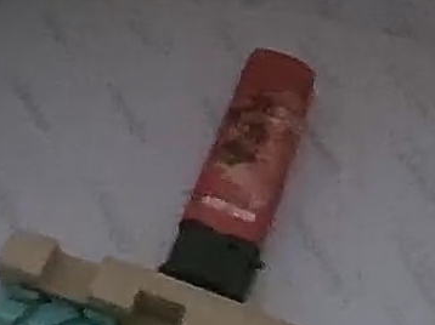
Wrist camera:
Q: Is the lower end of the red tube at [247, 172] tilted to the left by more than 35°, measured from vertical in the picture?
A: no
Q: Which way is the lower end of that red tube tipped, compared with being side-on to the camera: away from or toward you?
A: toward
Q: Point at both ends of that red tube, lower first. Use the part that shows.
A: [205, 291] and [285, 53]
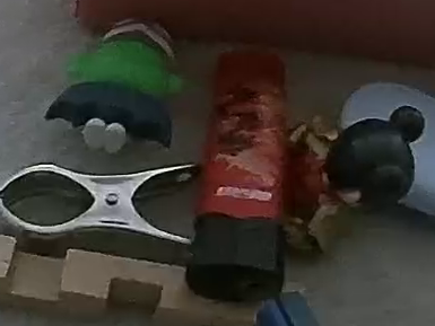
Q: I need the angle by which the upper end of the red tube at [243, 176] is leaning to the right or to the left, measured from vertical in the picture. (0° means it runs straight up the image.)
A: right by 5°
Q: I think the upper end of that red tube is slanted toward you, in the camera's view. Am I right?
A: no
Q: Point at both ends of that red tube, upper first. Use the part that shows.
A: [251, 50] and [230, 302]
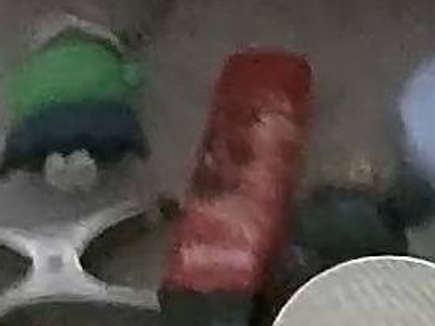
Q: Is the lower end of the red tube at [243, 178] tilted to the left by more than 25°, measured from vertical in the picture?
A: no
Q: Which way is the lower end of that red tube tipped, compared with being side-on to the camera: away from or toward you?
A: toward
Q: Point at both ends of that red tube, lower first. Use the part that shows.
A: [213, 310] and [275, 46]
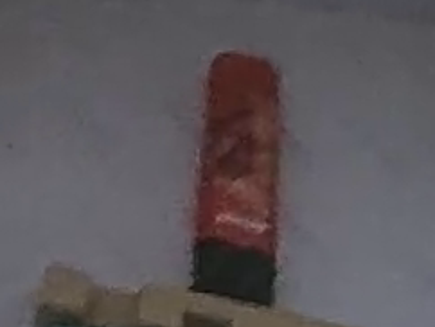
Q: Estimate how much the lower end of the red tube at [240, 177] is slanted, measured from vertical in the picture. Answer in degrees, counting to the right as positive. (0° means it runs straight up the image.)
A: -3
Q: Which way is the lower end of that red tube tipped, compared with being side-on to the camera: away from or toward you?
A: toward
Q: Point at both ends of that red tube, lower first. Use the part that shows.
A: [231, 302] and [246, 52]
